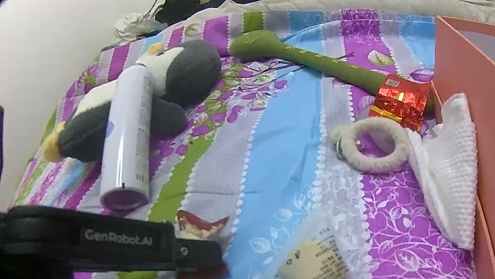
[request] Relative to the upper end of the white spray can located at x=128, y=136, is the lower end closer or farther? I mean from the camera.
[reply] Closer
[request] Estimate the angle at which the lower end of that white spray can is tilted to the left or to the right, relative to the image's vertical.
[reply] 6 degrees left
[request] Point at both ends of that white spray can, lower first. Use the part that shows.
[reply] x=124, y=210 and x=140, y=64
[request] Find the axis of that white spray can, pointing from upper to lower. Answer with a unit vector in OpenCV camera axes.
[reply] x=0.15, y=0.80, z=-0.59
